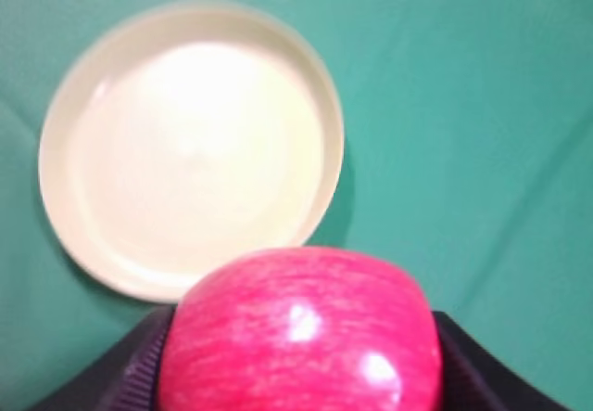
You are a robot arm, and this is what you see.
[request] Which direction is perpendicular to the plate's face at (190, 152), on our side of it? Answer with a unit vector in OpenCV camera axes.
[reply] (-0.01, -0.29, -0.96)
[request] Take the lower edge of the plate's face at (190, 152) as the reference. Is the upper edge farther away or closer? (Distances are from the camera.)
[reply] farther away
